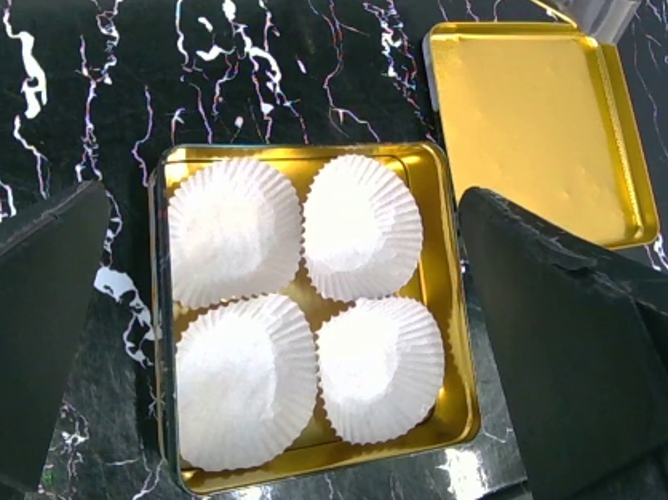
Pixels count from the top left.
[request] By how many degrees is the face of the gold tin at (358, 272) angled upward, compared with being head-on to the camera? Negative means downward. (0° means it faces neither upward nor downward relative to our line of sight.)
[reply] 2
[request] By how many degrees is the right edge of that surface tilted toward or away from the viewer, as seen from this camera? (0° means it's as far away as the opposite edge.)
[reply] 23 deg away
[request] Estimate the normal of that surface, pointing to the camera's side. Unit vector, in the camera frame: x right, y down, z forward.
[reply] (0.36, -0.06, -0.93)
